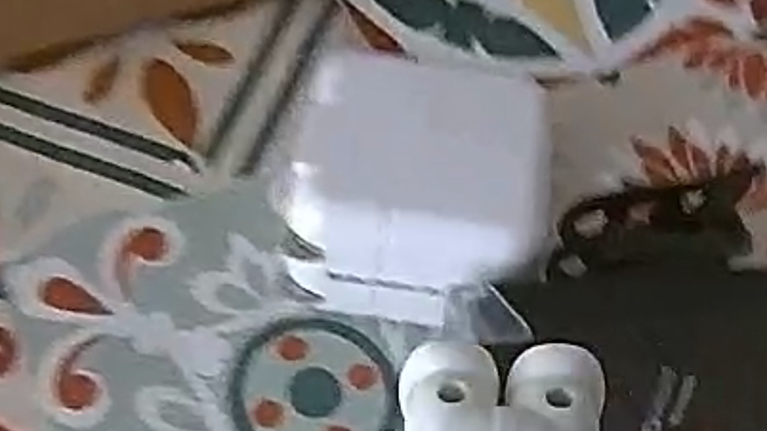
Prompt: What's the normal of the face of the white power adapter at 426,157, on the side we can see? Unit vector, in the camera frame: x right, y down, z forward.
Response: (0.05, -0.62, -0.78)

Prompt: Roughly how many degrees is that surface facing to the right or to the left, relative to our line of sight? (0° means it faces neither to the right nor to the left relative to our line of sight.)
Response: Right by 6°

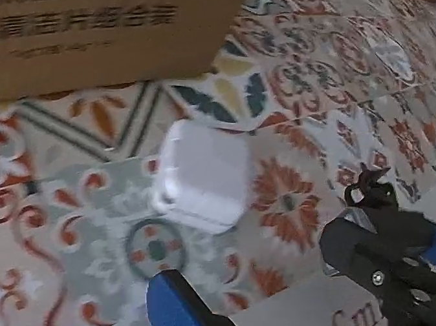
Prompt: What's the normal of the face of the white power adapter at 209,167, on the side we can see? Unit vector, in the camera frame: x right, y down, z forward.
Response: (0.41, -0.52, -0.75)

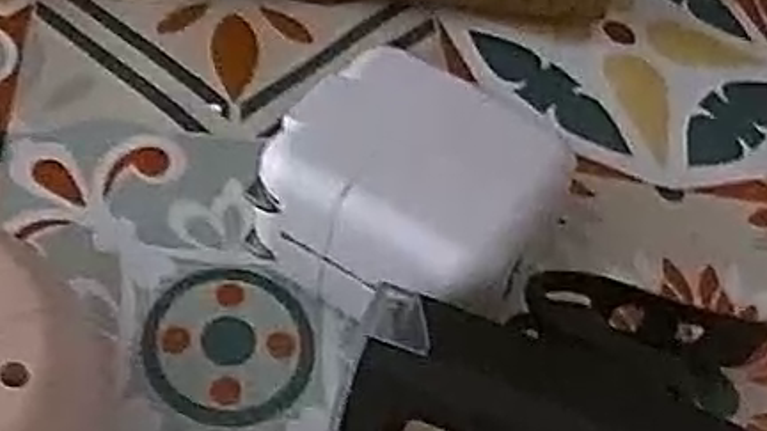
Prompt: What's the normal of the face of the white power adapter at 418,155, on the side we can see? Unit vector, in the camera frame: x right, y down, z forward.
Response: (0.15, -0.66, -0.74)

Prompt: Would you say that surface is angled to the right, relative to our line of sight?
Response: Yes

